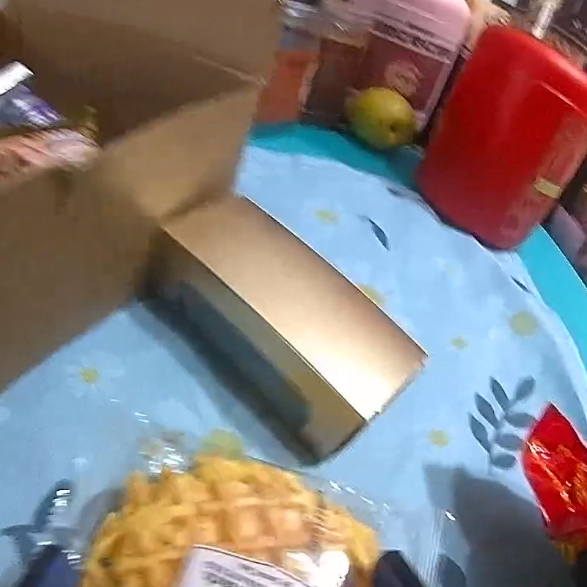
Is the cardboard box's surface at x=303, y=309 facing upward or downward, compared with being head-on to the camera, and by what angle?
Up by 41 deg
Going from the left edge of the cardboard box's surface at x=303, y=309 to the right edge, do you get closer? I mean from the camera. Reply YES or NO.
NO
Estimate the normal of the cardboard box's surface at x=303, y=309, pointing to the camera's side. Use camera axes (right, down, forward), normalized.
x=0.30, y=-0.65, z=-0.70
